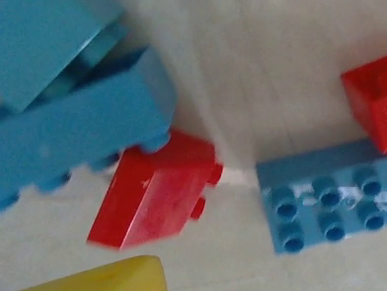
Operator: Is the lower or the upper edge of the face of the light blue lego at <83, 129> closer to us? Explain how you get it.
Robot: Normal (right, down, forward): [-0.05, 0.42, -0.90]
Result: upper
